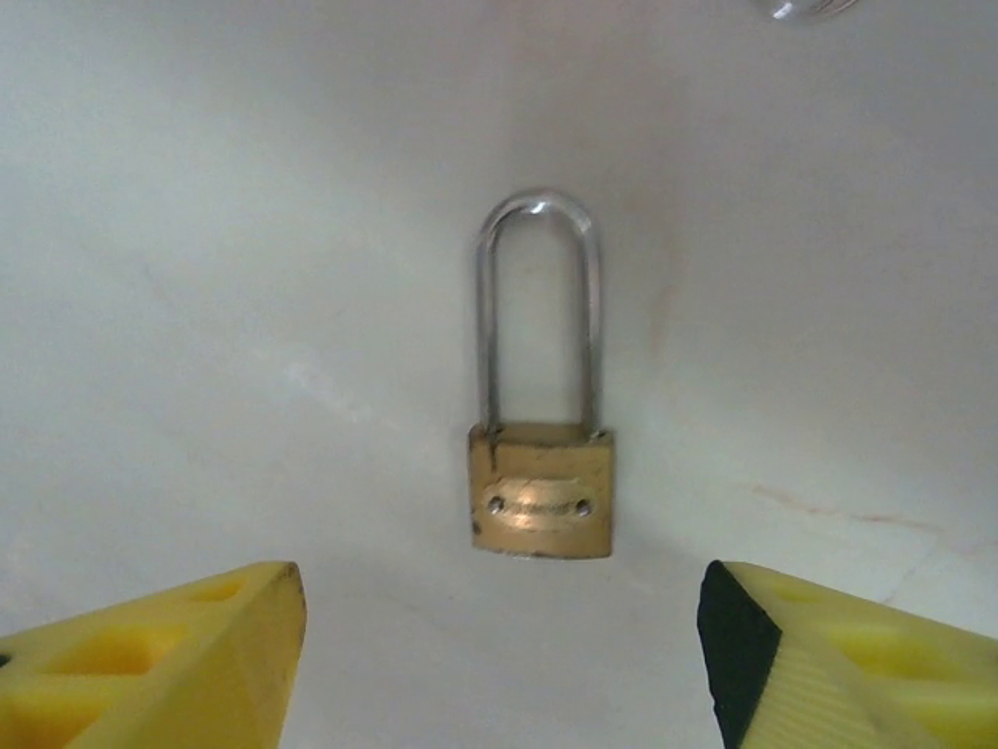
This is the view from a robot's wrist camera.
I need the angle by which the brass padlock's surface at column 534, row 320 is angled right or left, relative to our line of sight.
9 degrees left
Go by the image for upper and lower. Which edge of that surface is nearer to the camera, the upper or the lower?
the upper edge
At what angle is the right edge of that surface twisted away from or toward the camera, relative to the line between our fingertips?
12 degrees toward the camera
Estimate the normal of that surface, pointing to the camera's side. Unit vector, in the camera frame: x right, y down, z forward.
(-0.21, 0.24, -0.95)
